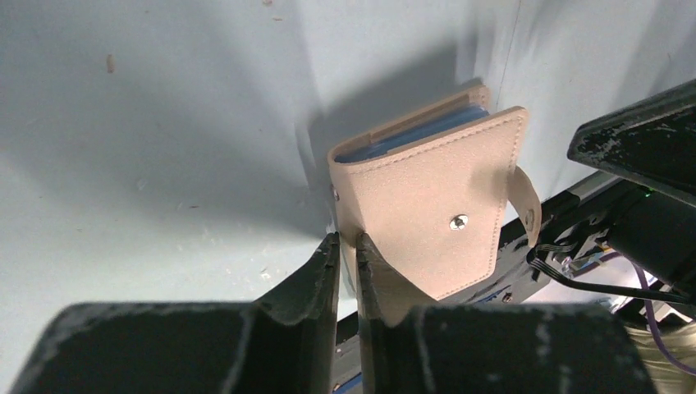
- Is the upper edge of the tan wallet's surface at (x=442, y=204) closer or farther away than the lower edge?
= closer
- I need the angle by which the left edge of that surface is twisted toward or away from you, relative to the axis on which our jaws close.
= 20 deg toward me
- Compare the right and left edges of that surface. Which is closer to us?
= the left edge
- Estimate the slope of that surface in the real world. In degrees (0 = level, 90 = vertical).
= 9 deg
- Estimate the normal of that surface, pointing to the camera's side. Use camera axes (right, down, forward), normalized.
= (0.33, 0.59, -0.73)
